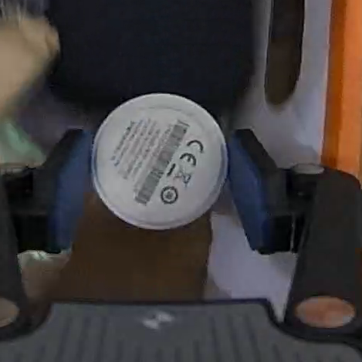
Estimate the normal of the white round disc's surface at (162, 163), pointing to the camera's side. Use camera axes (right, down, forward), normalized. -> [0.05, -0.05, -1.00]
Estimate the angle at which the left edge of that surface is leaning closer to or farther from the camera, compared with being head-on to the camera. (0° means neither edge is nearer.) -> 1 degree closer
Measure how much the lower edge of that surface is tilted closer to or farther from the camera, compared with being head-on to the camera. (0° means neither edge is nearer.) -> 4 degrees closer
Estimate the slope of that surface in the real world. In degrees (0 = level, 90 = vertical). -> 5 degrees
